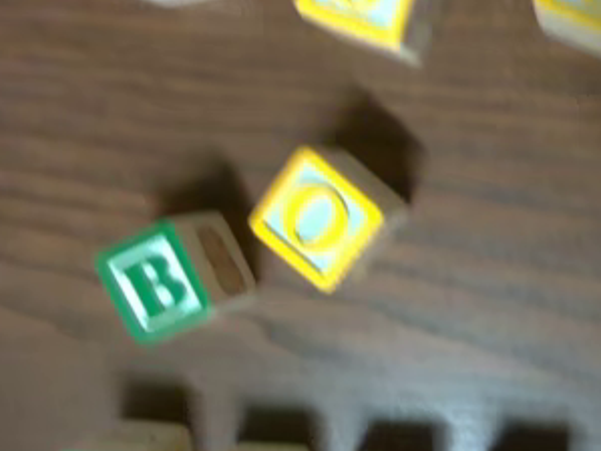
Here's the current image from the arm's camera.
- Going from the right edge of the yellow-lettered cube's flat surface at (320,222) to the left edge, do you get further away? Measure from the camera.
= yes
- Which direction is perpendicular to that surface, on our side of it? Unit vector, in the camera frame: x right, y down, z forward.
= [-0.38, 0.09, -0.92]
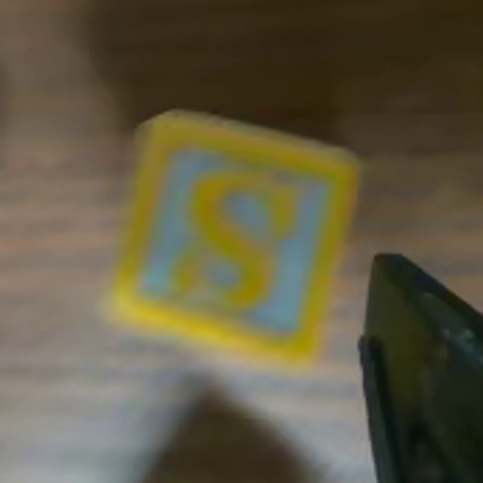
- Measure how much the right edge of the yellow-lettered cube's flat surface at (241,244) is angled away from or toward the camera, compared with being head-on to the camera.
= 3 degrees toward
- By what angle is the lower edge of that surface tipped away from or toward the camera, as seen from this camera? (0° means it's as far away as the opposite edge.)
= 7 degrees away
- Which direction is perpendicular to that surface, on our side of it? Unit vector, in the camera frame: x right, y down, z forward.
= [-0.05, 0.12, -0.99]
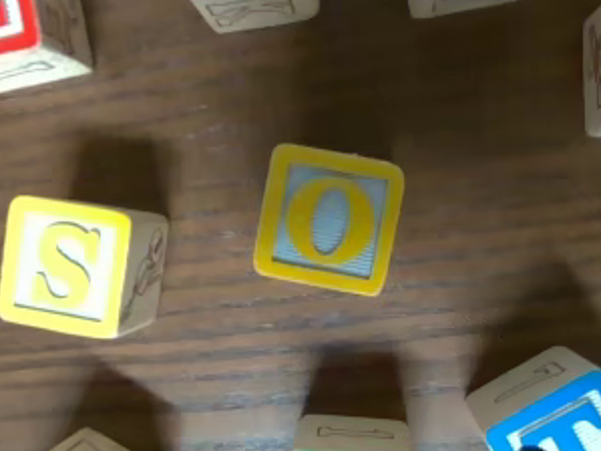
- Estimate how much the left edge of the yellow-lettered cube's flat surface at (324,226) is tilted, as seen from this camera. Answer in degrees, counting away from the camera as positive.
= 3
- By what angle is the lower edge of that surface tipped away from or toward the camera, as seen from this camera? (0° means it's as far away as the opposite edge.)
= 1 degree toward
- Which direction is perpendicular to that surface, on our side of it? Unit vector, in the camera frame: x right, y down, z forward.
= [-0.10, -0.01, -1.00]
